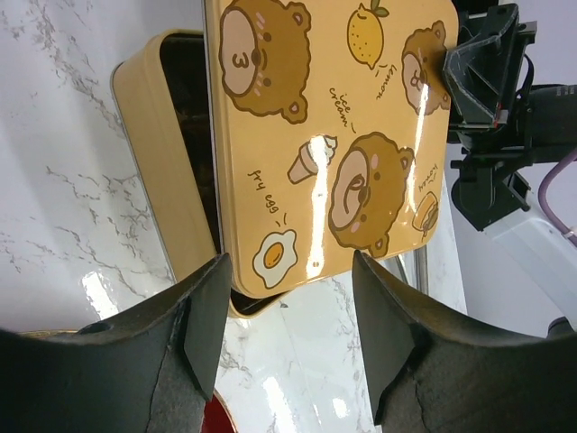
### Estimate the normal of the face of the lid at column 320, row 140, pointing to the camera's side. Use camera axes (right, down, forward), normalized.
(0.51, 0.22, -0.83)

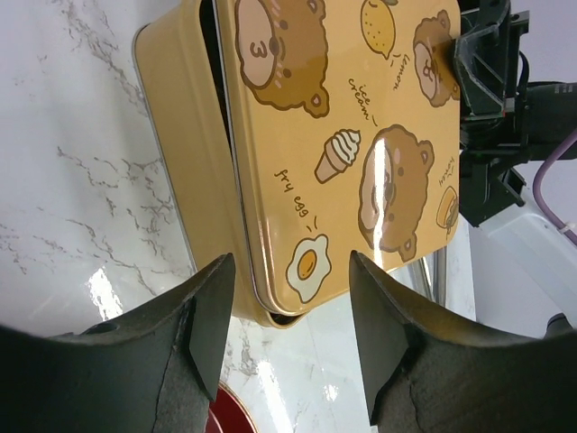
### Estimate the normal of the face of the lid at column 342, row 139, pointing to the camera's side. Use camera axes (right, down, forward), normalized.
(0.57, 0.13, -0.81)

